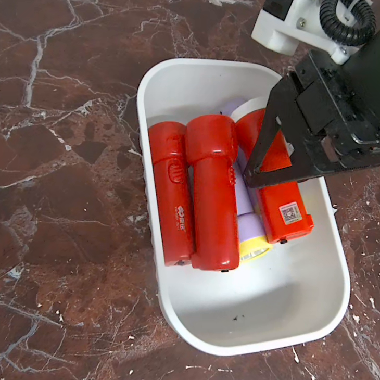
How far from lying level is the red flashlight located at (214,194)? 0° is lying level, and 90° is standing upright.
11 degrees
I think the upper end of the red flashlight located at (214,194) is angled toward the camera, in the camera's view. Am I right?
no
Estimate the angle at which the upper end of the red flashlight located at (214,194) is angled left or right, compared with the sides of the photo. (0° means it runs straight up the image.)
left by 3 degrees
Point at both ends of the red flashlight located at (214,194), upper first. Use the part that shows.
(209,114) and (218,271)
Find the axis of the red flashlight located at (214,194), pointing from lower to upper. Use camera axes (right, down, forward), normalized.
(-0.05, -0.97, 0.22)
